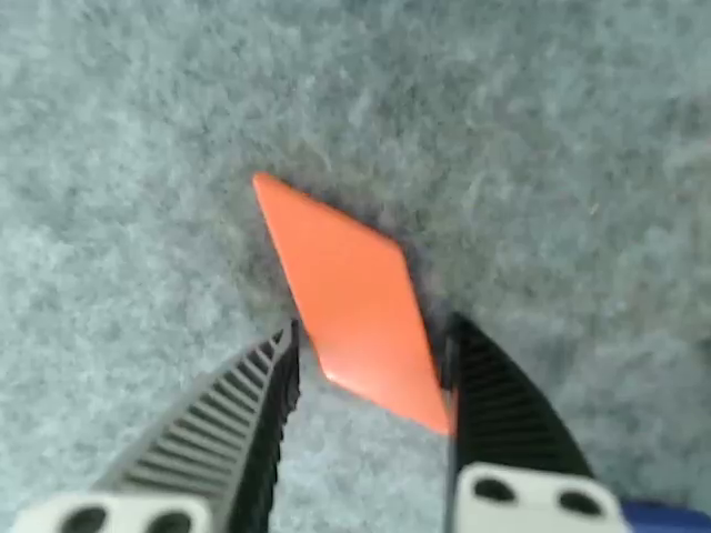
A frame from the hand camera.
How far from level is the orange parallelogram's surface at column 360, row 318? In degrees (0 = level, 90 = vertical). 8°.
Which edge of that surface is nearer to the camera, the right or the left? Right.
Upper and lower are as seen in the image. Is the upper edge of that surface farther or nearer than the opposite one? Nearer.
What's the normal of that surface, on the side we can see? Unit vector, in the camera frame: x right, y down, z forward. x=-0.13, y=0.37, z=-0.92
